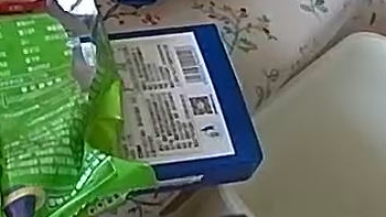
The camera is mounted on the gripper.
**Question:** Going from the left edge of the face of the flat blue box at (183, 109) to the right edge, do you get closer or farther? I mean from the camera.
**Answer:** Farther.

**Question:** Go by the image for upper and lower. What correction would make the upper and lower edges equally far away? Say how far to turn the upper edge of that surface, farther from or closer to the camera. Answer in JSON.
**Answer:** {"turn": "closer", "degrees": 36}

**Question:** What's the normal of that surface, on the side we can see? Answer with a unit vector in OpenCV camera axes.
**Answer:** x=0.26, y=-0.57, z=-0.78

